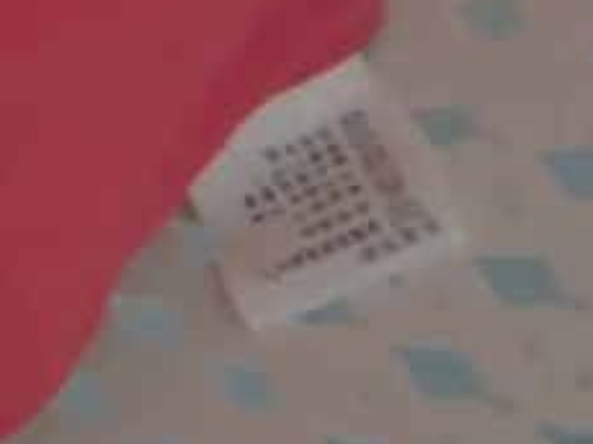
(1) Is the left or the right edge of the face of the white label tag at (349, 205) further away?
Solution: left
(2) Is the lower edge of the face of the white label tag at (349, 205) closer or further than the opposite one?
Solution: closer
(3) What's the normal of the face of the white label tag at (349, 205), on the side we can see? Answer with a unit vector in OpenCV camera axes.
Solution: (-0.40, -0.38, -0.84)
